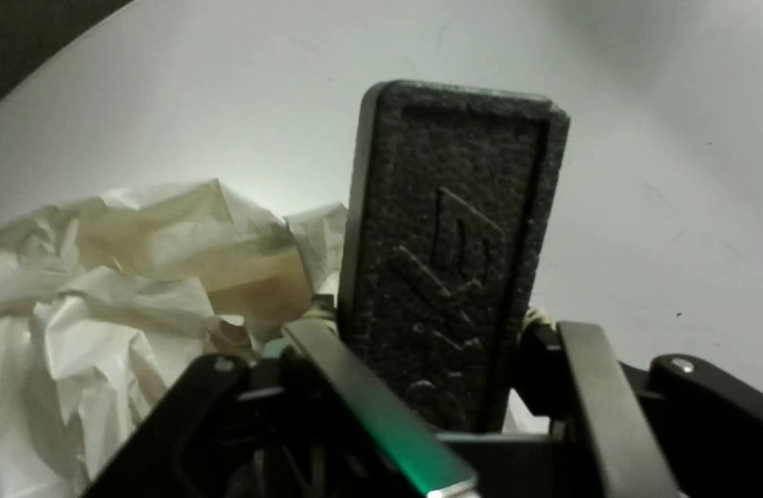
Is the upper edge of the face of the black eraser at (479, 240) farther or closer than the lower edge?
Closer
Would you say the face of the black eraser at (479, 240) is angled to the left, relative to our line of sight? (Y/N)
N
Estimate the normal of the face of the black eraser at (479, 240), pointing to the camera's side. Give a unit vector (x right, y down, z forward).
[0.17, 0.21, -0.96]
